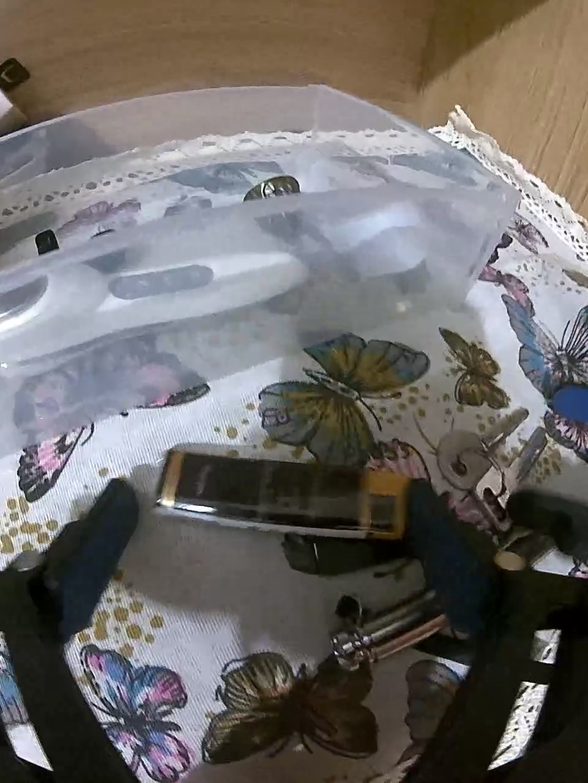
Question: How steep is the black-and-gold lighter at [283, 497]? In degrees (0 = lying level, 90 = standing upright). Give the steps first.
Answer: Ends: right [407, 508]; left [159, 478]
Axis, left to right (right, down, forward): [0.99, 0.11, -0.03]
Up: [0.14, -0.53, -0.83]
Result: 6°

